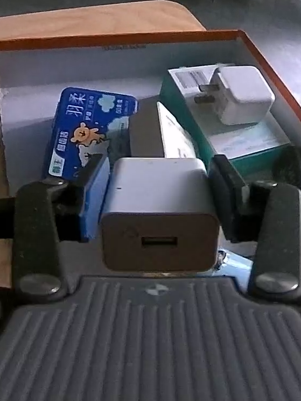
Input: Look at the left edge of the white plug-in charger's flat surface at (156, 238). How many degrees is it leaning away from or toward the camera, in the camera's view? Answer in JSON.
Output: {"direction": "away", "degrees": 6}
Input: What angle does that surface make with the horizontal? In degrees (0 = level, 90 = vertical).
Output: 62°
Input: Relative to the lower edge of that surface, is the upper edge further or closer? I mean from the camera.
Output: closer
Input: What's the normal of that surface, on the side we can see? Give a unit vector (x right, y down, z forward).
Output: (-0.09, 0.51, -0.86)
